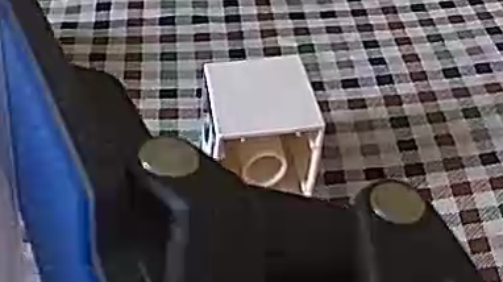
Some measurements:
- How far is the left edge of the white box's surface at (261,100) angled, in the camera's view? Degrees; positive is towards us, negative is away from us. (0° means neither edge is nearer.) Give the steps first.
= Normal (right, down, forward): (0.08, -0.77, -0.63)
Result: 7
